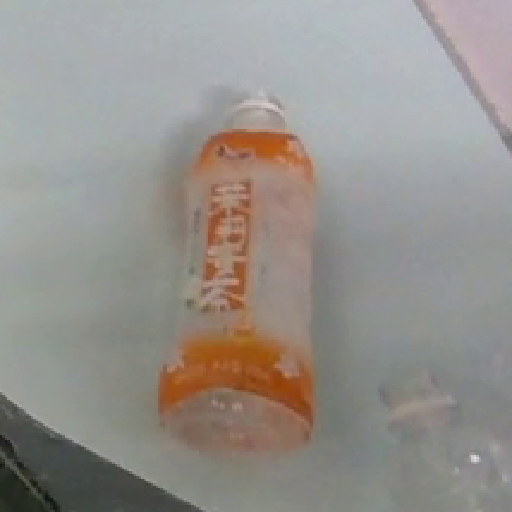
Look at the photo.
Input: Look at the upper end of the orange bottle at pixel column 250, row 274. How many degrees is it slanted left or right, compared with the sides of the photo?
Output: 4 degrees right
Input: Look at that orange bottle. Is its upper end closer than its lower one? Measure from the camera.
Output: No
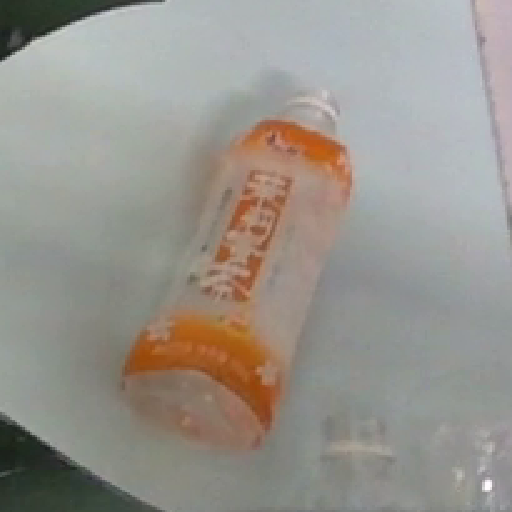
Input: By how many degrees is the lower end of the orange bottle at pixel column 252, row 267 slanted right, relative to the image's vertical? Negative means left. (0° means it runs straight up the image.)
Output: -22
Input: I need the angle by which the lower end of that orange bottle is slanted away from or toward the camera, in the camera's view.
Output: 38 degrees toward the camera
